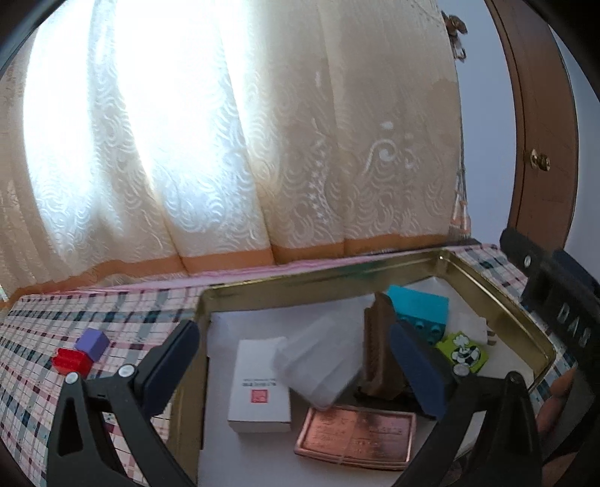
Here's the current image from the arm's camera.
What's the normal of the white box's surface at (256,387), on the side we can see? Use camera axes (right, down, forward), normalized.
x=-0.05, y=-0.91, z=-0.42
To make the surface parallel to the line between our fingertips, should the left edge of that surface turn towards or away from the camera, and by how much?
turn it 5 degrees towards the camera
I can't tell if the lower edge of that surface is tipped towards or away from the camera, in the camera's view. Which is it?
towards
